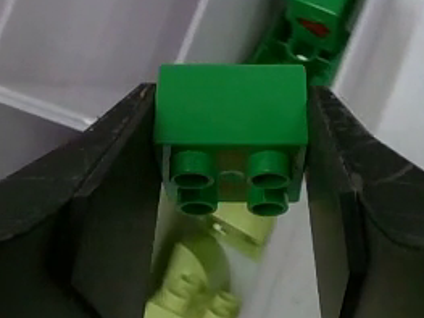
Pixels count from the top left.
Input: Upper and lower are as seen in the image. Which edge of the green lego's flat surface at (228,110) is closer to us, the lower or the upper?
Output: Lower.
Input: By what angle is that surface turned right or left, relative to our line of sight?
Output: Left by 2 degrees.
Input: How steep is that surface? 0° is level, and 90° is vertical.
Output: 31 degrees.
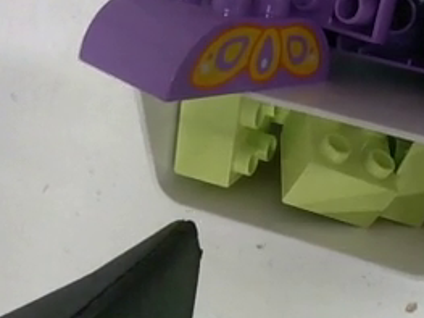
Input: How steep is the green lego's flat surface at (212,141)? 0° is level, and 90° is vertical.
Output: 3 degrees.
